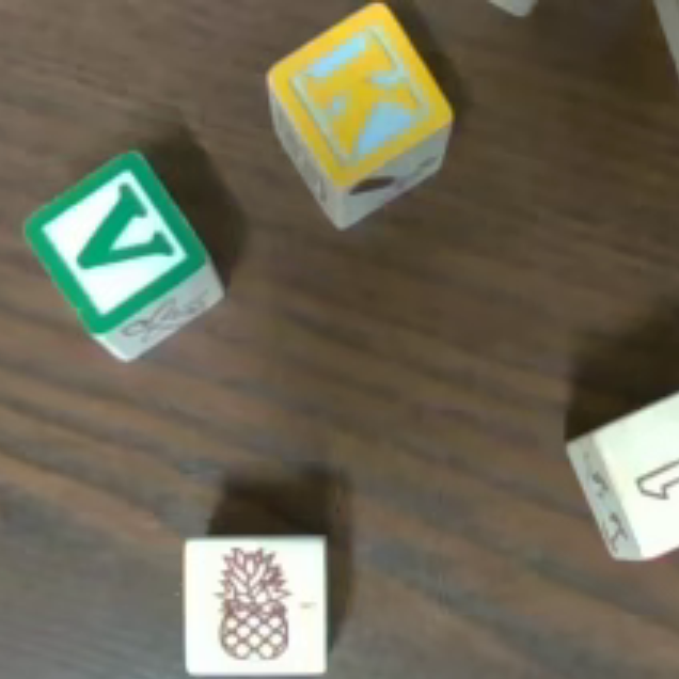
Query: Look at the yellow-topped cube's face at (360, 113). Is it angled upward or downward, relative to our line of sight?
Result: Upward
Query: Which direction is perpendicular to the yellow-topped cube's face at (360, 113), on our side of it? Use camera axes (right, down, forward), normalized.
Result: (0.02, -0.17, -0.98)
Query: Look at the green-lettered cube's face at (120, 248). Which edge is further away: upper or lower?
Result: The upper edge
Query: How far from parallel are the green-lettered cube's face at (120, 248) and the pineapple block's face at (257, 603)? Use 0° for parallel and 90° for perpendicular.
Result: 1°
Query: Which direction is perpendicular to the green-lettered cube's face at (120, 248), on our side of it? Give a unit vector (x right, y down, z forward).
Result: (-0.01, -0.19, -0.98)
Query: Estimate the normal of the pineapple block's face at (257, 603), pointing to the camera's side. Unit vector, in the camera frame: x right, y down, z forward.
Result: (-0.01, -0.17, -0.98)
